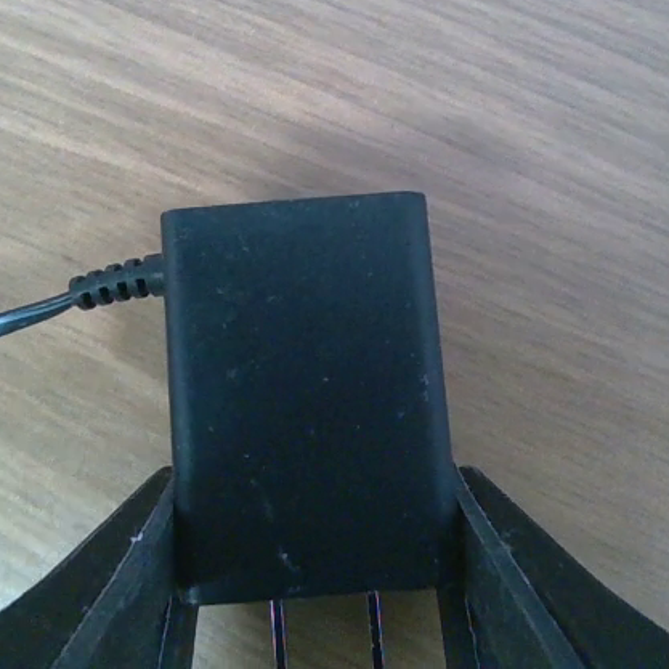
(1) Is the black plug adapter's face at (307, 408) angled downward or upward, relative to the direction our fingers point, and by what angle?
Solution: 34° upward
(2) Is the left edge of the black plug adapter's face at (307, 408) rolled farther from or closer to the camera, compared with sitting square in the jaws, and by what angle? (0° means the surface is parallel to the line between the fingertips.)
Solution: 0°
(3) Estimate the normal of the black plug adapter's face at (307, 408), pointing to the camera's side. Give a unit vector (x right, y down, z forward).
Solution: x=0.02, y=-0.07, z=-1.00
